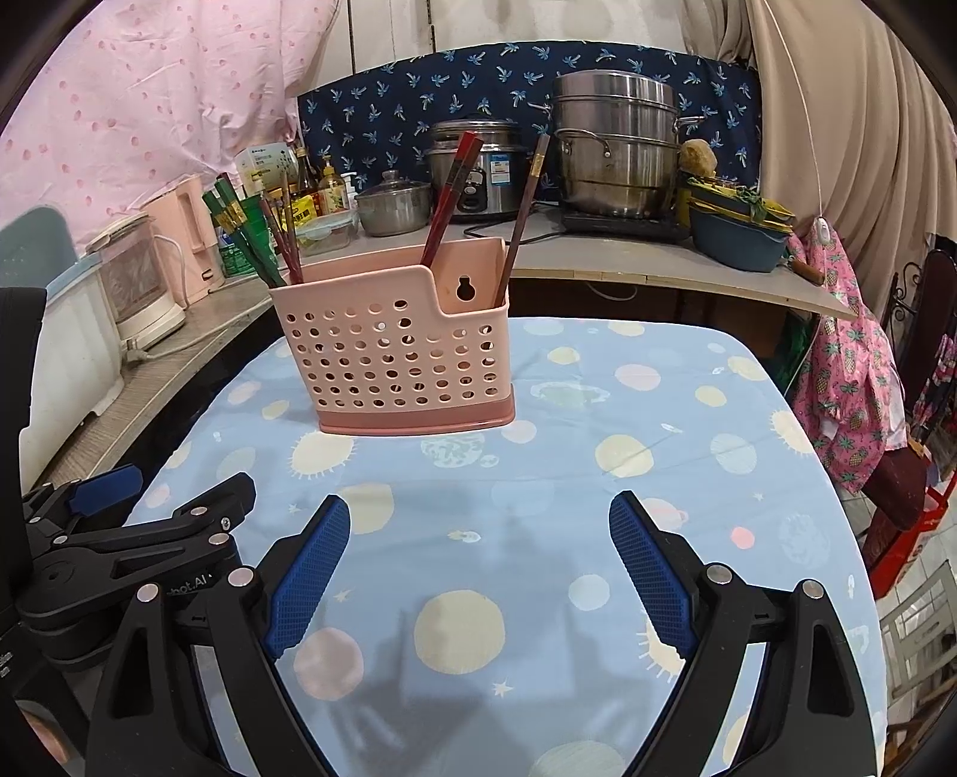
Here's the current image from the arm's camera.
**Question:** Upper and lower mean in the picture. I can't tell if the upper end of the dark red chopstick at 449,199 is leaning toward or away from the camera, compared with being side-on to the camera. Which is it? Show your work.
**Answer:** Ends: upper 475,133; lower 425,266
Axis, lower to upper (right, down, forward): (0.35, -0.75, -0.56)
Result: Toward

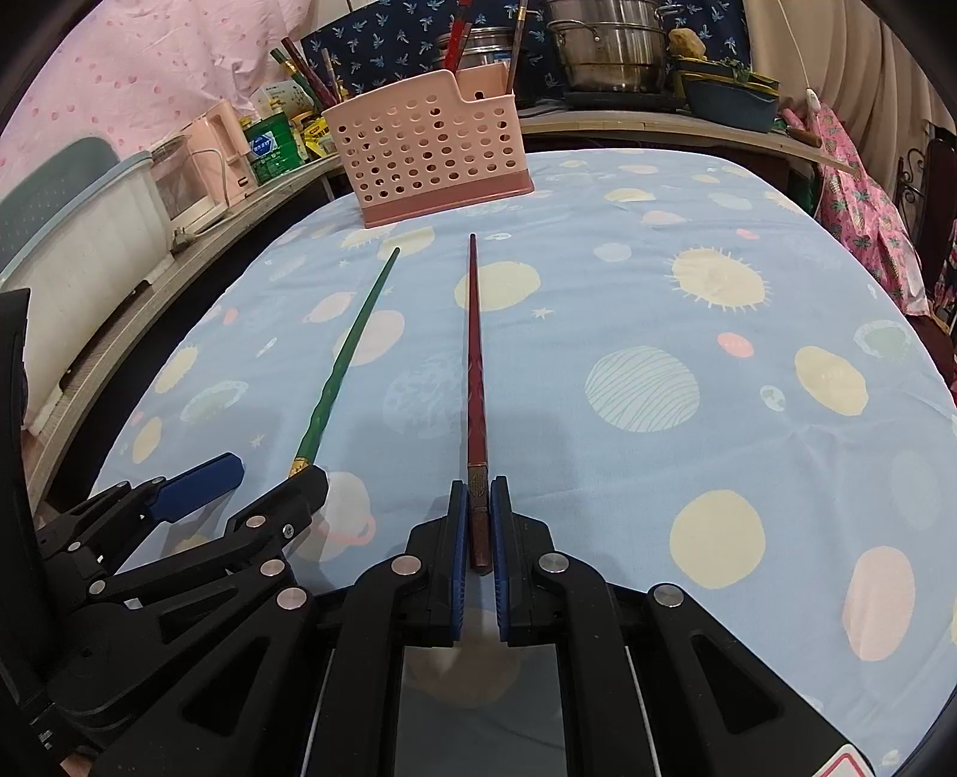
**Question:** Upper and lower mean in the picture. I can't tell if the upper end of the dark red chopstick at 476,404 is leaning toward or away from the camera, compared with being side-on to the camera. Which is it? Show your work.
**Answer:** Ends: upper 472,234; lower 481,574
Axis, lower to upper (right, down, forward): (-0.02, -0.72, 0.70)
Result: Away

